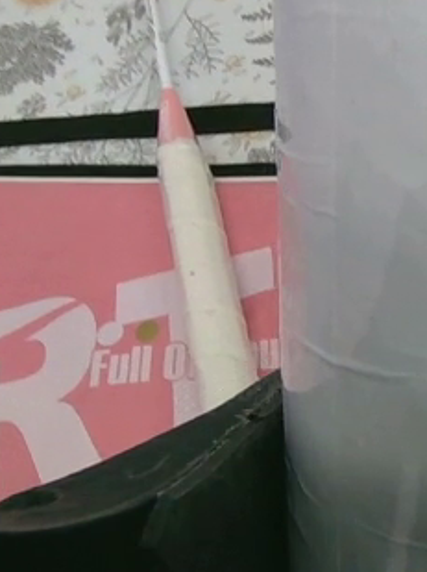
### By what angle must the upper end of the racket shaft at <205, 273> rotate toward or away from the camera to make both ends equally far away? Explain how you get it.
Ends: upper <180, 139>; lower <231, 405>
Axis, lower to upper (right, down, forward): [-0.16, -0.85, 0.51]
Result: Turn it toward the camera by 33°

